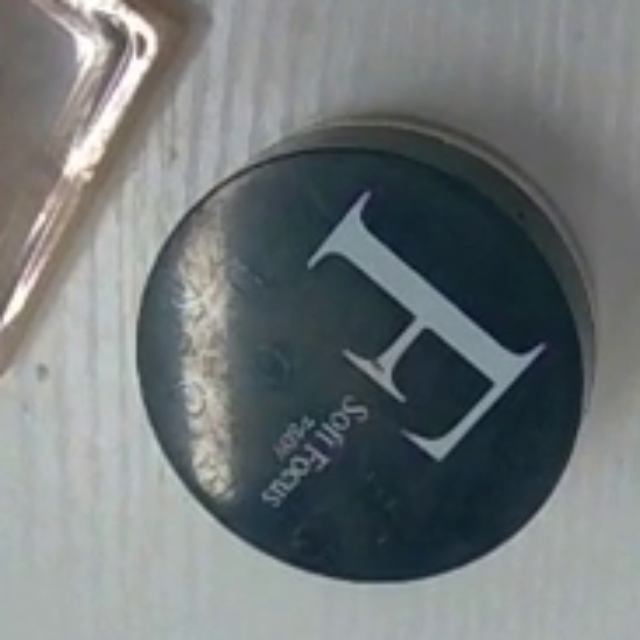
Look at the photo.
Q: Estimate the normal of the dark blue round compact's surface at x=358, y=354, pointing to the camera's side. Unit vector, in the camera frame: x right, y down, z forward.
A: (-0.23, 0.27, -0.93)
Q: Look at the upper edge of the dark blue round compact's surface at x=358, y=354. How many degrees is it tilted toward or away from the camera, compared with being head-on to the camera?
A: toward the camera by 17 degrees
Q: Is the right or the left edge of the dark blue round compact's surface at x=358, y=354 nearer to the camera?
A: the right edge
